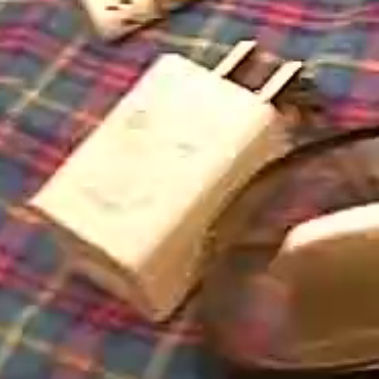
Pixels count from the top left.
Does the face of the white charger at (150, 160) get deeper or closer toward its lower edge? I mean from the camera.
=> Closer
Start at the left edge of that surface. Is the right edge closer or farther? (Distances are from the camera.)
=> Closer
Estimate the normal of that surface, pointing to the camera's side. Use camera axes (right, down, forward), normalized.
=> [-0.28, -0.57, -0.77]
